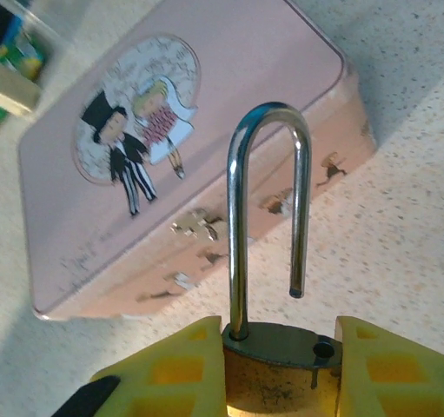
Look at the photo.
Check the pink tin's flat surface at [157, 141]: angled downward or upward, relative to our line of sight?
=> upward
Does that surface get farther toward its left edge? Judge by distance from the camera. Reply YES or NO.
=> YES
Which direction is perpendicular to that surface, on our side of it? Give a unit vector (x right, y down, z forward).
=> [-0.55, -0.30, -0.78]
